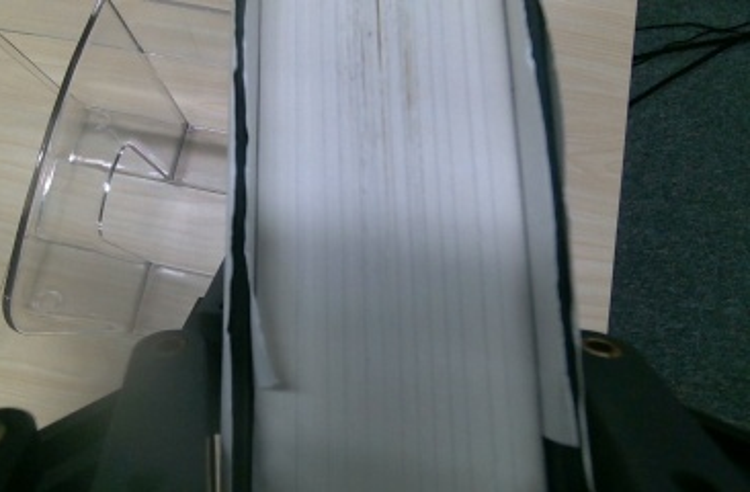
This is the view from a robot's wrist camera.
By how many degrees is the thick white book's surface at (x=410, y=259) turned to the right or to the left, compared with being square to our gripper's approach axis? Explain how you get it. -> Normal (right, down, forward): x=0.08, y=-0.13, z=-0.99
Fingers: x=-0.13, y=-0.31, z=0.94
Result: 4 degrees to the left
